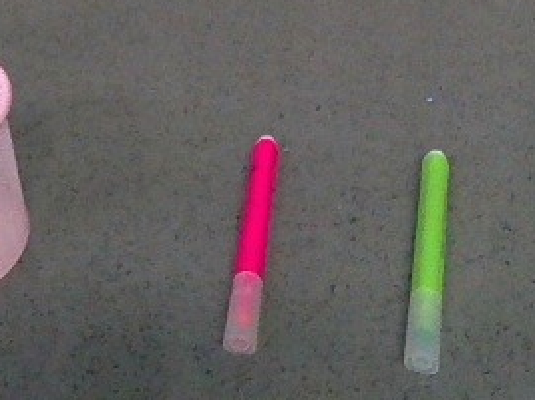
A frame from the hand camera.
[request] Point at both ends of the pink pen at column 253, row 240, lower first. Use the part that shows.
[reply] column 237, row 353 and column 268, row 136
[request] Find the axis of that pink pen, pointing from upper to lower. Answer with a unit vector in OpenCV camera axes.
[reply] x=-0.11, y=0.80, z=-0.60
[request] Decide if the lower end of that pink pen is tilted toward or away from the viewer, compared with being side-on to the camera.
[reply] toward
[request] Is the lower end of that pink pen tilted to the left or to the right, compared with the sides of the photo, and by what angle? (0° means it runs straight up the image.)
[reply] left by 8 degrees
